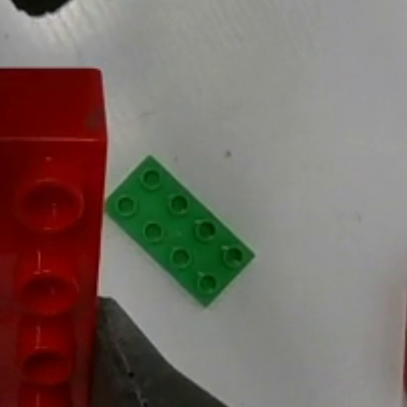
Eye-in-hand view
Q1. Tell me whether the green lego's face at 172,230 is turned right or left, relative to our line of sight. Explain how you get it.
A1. Normal (right, down, forward): (0.22, -0.06, -0.97)
Result: Right

